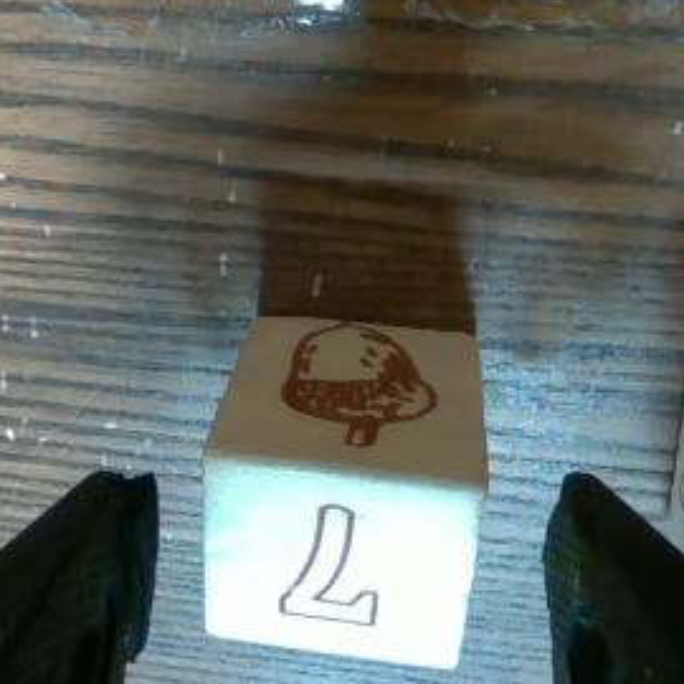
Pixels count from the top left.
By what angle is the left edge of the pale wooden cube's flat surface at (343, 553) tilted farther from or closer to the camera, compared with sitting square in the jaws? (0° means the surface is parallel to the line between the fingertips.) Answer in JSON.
{"direction": "farther", "degrees": 7}
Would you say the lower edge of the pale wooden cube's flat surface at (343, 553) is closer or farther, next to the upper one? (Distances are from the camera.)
Farther
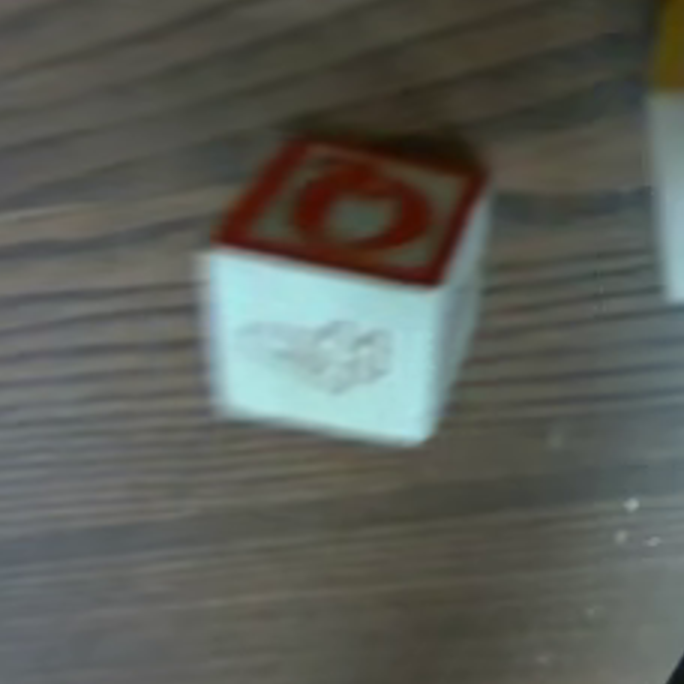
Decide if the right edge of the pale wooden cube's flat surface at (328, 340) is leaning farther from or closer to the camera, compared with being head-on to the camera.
Closer
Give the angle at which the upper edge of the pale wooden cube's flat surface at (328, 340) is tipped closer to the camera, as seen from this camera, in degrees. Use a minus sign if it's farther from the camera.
42
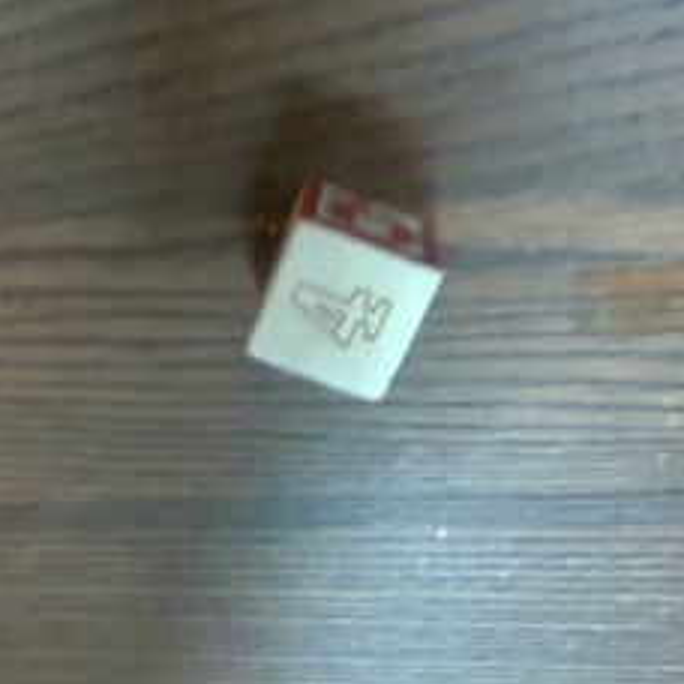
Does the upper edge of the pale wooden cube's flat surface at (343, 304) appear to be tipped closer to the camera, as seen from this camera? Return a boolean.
True
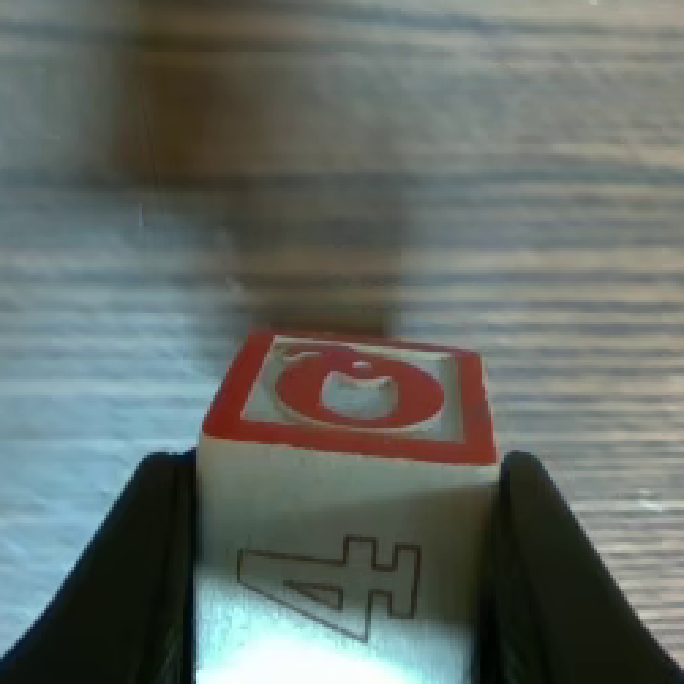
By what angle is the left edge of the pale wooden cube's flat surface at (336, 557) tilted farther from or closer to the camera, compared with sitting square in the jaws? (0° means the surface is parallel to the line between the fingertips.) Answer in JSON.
{"direction": "farther", "degrees": 2}
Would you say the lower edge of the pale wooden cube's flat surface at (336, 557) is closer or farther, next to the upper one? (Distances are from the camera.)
Farther
